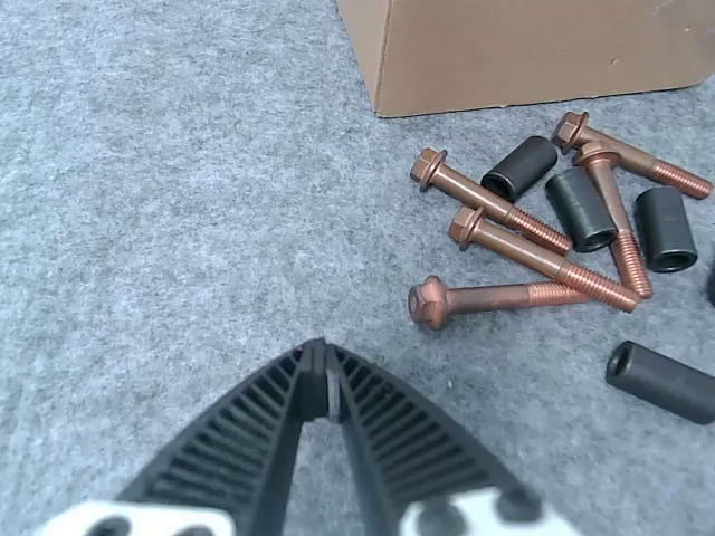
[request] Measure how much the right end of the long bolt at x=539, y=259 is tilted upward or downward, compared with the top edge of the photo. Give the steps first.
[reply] Ends: right x=636, y=305; left x=453, y=219
Result: 25 degrees downward
